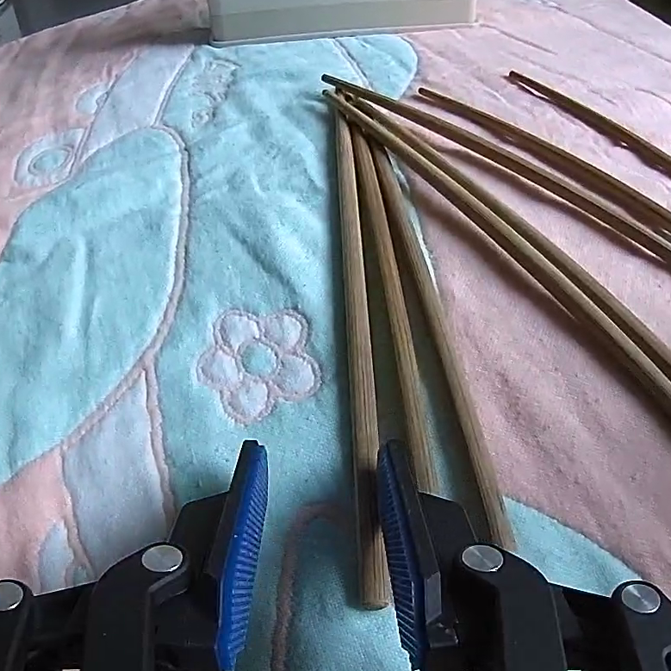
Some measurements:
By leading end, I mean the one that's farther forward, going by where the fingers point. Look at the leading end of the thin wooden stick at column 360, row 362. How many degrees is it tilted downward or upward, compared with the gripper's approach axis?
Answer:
38° up.
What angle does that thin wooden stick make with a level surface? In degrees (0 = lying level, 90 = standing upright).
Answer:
2°.
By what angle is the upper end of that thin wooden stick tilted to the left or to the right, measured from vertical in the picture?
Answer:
3° left.
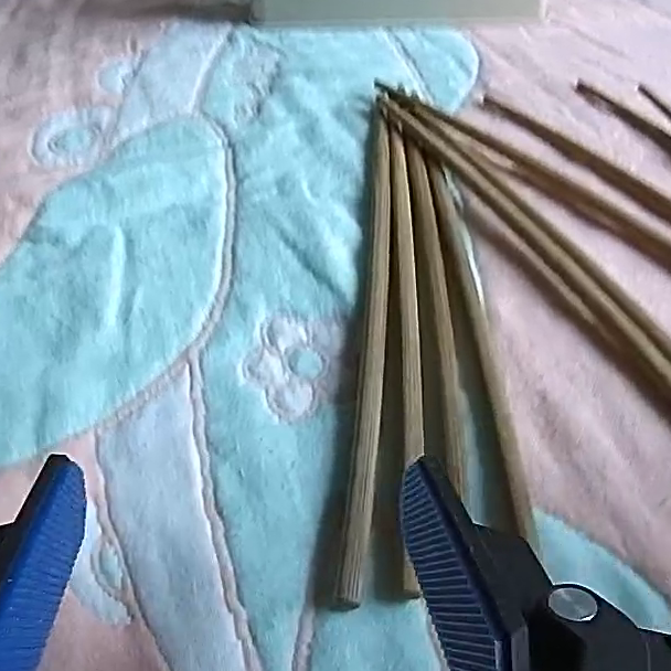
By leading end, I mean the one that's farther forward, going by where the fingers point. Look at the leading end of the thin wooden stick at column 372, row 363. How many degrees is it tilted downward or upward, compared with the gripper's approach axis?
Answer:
31° up.
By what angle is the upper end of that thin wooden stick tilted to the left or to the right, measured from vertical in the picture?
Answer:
4° right.
